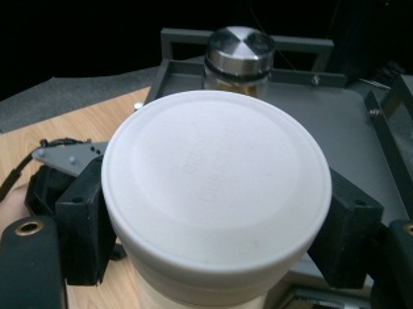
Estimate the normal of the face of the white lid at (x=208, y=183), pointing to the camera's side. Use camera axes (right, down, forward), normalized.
(0.09, -0.63, -0.77)
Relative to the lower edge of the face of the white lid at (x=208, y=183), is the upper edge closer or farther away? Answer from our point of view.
farther away
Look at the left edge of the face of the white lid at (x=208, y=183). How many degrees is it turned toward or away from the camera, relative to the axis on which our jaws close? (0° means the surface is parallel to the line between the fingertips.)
toward the camera by 1°
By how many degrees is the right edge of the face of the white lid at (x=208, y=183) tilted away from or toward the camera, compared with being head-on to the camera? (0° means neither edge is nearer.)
away from the camera by 7°
